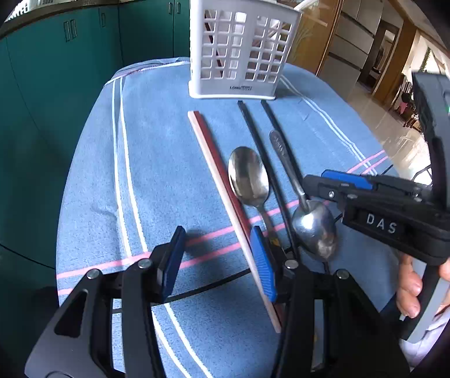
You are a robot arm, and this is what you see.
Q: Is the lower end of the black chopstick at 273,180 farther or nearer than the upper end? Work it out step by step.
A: Ends: lower 298,262; upper 239,100
Axis, upper to lower (right, down, forward): (0.17, 0.85, -0.50)
Result: Nearer
